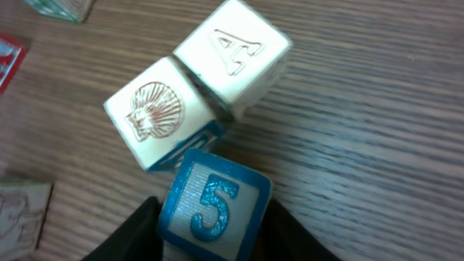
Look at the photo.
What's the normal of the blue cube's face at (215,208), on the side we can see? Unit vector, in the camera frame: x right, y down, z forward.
[-0.04, -0.23, -0.97]
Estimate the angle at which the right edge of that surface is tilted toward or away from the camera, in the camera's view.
toward the camera by 6°
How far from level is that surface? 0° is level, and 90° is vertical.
5°
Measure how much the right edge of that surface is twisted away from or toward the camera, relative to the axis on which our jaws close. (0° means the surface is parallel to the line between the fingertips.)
toward the camera by 5°
